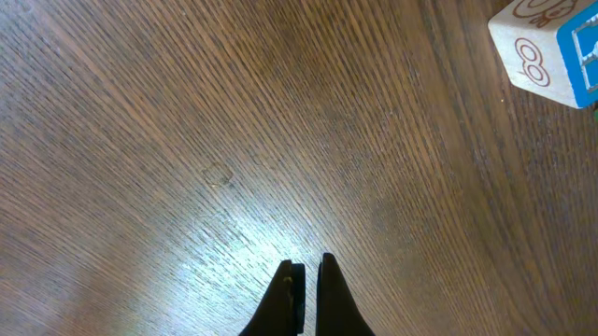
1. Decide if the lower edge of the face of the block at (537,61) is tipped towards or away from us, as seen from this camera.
away
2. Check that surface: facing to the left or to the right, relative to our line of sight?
left
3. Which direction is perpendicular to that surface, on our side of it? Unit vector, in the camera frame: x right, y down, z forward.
x=-0.78, y=0.57, z=0.26
